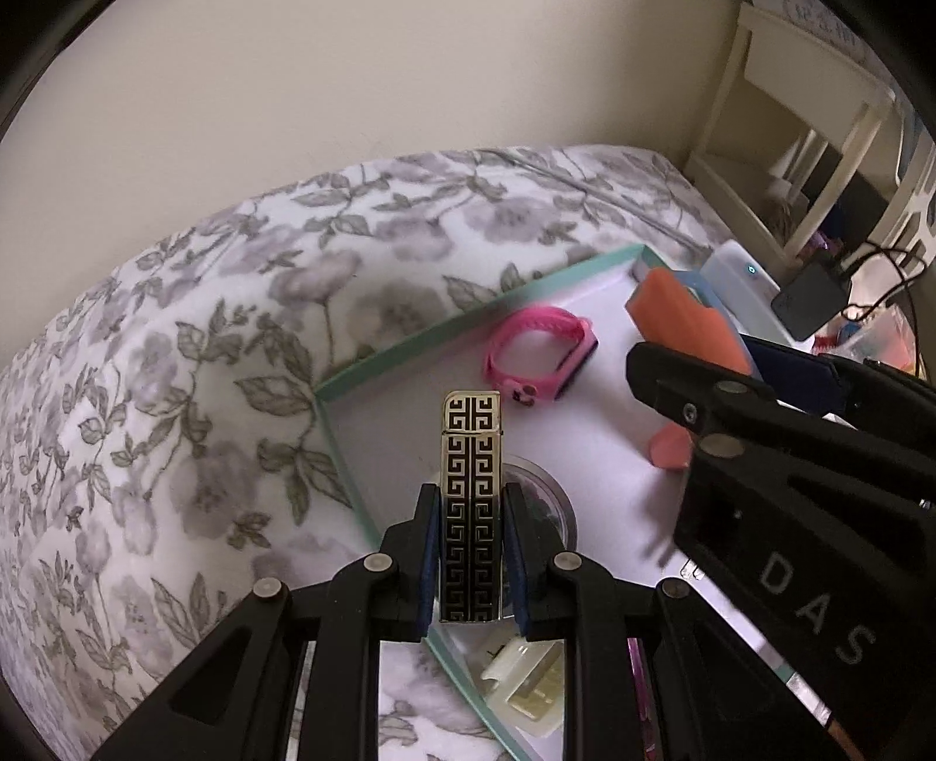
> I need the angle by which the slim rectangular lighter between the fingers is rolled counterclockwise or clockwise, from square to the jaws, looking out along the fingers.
2 degrees clockwise
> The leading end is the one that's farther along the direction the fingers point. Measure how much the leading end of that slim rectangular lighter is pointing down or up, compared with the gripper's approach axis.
54 degrees up
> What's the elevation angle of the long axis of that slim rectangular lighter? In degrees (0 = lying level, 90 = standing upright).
1 degree
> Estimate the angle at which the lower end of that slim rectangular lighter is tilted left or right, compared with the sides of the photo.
2 degrees left
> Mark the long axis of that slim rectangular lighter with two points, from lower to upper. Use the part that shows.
467,622 and 474,390
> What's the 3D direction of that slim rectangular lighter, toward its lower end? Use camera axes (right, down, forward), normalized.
x=-0.03, y=0.91, z=-0.41
